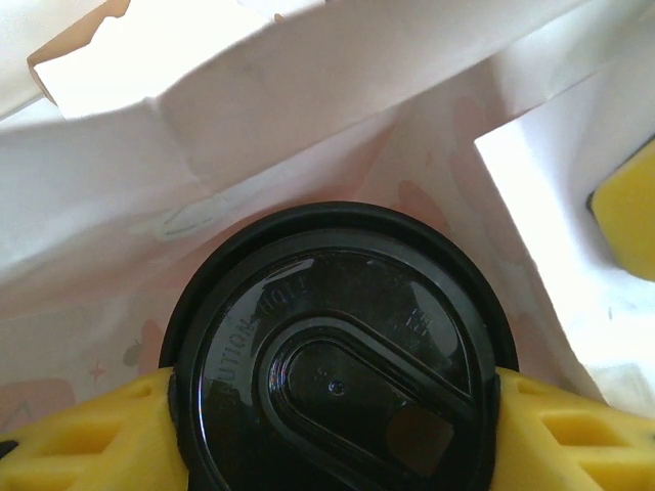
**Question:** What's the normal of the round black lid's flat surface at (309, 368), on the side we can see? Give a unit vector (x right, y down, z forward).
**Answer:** [-0.02, -0.23, -0.97]

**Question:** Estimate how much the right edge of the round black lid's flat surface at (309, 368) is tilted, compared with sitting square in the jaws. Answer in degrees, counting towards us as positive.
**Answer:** 0

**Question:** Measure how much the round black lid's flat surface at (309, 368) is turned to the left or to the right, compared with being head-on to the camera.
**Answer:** To the left by 3°

